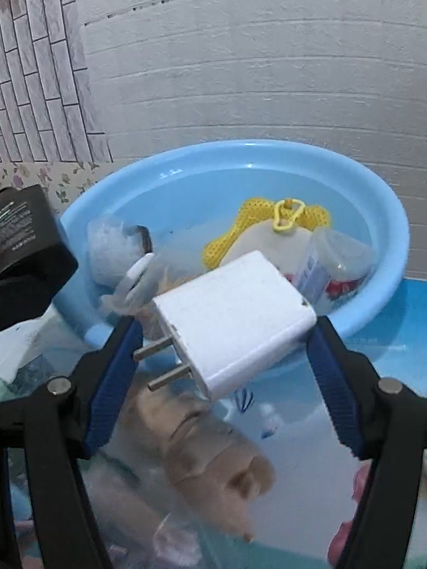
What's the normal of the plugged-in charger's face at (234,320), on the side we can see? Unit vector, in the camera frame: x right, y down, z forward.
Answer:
[-0.02, -0.58, -0.82]
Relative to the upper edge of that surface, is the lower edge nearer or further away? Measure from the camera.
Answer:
Nearer.
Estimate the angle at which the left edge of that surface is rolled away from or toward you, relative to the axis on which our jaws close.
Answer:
0°.
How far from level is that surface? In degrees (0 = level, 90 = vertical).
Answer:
13°.
